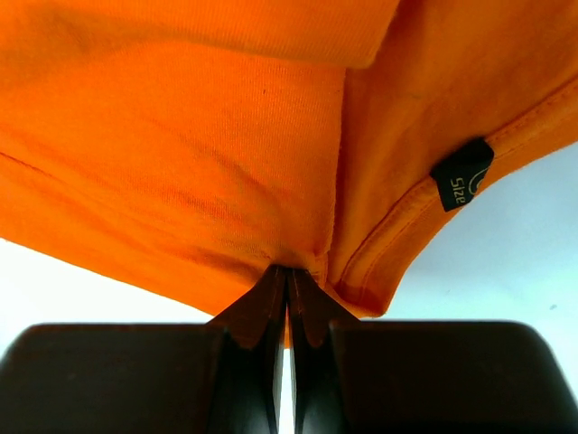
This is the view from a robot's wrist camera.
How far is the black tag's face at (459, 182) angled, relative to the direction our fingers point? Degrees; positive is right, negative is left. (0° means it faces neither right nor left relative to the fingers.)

-4

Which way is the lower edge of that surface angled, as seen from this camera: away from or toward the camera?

away from the camera

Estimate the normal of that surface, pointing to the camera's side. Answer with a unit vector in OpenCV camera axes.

(-0.08, 0.56, -0.83)

